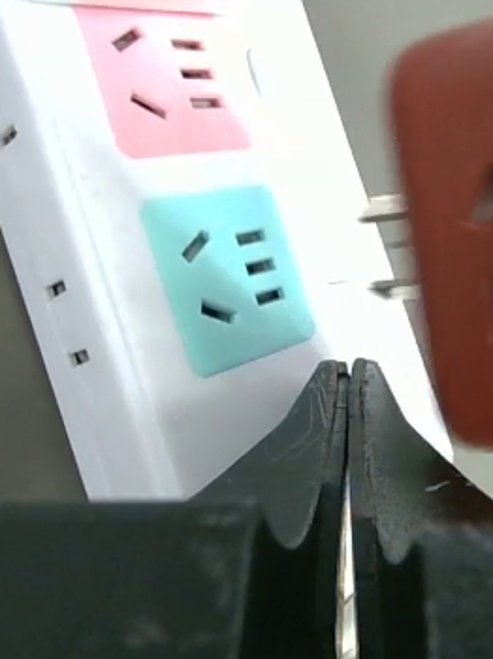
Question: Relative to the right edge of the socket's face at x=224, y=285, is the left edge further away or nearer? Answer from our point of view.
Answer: Nearer.

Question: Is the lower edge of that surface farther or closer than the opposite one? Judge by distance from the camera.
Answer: Closer.

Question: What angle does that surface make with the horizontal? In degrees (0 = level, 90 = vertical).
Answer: 0°.

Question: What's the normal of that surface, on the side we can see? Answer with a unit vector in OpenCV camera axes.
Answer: (0.61, -0.20, -0.77)

